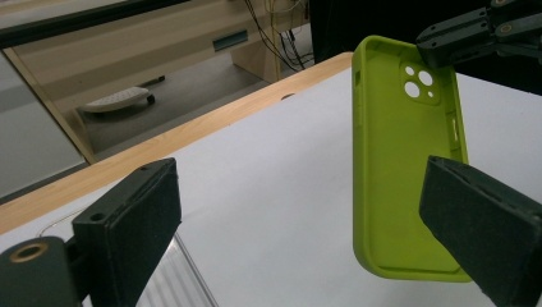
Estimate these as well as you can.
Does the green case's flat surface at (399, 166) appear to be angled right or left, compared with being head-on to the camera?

Right

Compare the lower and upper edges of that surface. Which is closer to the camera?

Lower

